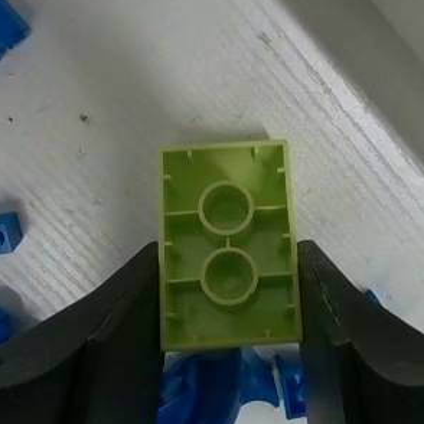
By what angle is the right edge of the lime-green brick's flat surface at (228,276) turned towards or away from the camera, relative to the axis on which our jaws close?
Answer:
2° away
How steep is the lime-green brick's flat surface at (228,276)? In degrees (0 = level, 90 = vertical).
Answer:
26°
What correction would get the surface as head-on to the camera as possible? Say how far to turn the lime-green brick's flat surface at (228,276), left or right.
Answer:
Turn it 1° right
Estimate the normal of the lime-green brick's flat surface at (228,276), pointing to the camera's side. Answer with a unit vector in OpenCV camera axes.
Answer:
[-0.05, -0.13, -0.99]
